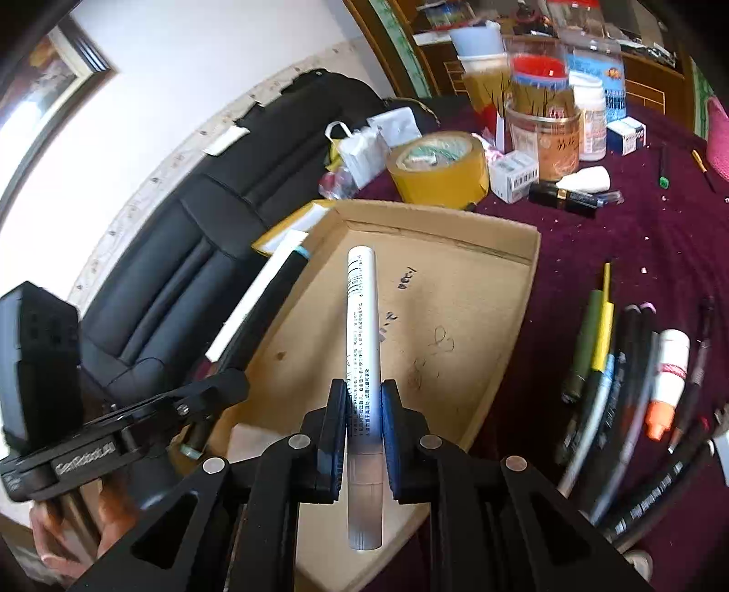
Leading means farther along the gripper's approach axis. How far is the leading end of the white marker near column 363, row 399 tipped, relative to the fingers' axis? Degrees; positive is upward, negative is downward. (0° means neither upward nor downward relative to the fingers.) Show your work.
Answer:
Ends: upper column 360, row 246; lower column 366, row 549
Axis, lower to upper (right, down, forward): x=-0.02, y=-0.87, z=0.50
Fingers: x=-0.02, y=-0.20, z=0.98
Result: 49
